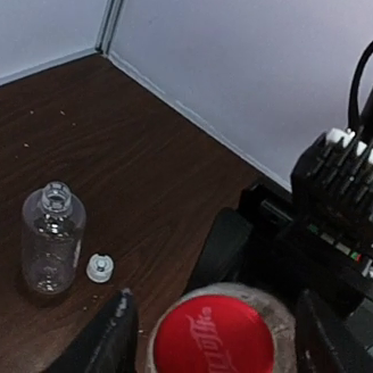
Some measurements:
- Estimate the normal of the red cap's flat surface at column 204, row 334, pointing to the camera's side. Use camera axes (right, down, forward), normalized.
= [-0.19, -0.34, -0.92]
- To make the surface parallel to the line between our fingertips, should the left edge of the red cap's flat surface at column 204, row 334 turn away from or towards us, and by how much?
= turn it 7 degrees towards us
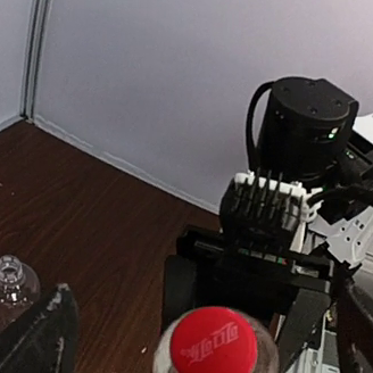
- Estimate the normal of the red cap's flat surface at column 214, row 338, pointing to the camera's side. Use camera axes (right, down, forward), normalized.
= [-0.22, -0.68, -0.70]
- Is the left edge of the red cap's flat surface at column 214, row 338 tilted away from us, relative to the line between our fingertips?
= yes
